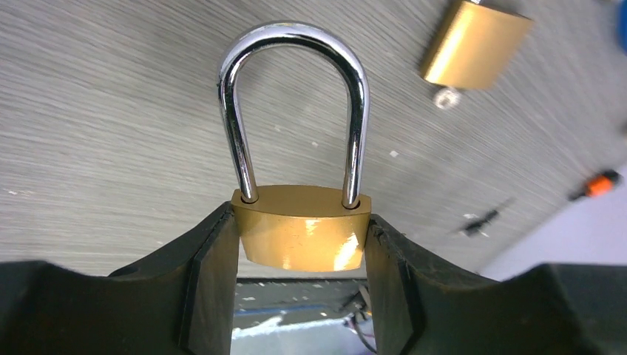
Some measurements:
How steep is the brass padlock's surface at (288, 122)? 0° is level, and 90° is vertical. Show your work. Normal (right, down, forward): (0.36, 0.69, -0.63)
Up: (0.36, 0.68, -0.63)
Result: 0 deg
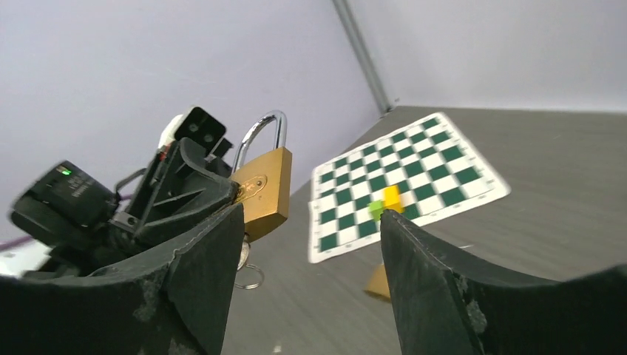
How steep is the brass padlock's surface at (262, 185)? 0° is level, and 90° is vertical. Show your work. Normal (right, down, forward): (-0.56, -0.52, -0.64)
Up: (-0.46, -0.76, -0.46)
Result: 18 deg
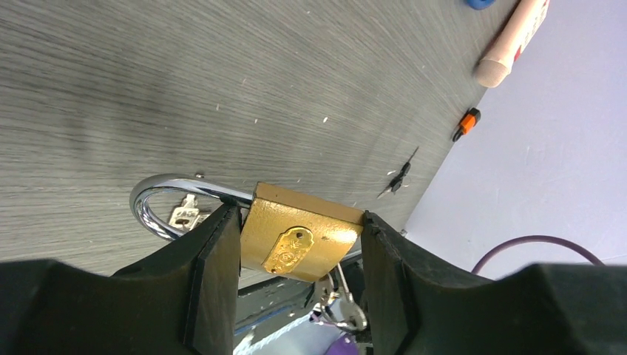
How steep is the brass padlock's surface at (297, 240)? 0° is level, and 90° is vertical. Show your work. Normal (right, down, forward): (0.02, 0.60, -0.80)
Up: (0.72, 0.49, -0.49)
Result: 45 deg
